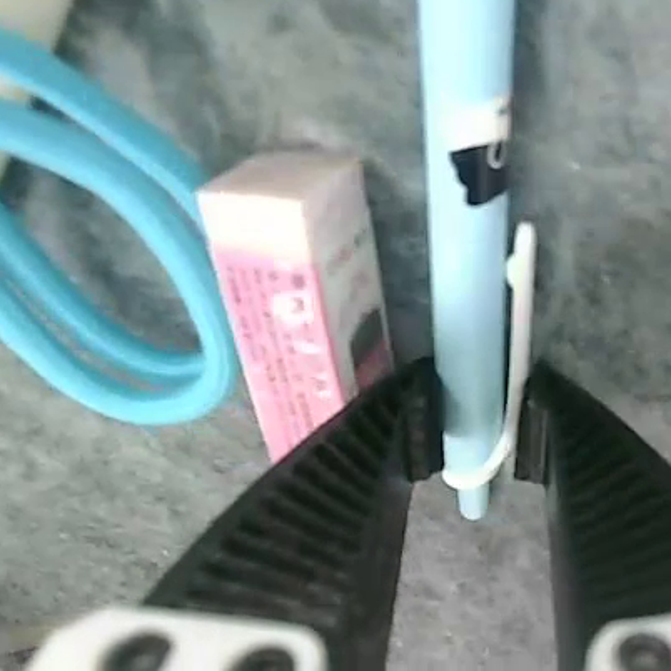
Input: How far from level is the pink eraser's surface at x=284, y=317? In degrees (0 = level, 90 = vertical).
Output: 3°
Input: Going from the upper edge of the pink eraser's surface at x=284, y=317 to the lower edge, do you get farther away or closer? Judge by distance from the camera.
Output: farther away
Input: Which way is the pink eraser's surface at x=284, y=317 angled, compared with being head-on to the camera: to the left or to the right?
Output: to the left
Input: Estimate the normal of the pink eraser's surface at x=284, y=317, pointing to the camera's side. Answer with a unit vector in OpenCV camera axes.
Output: x=-0.36, y=0.60, z=-0.72
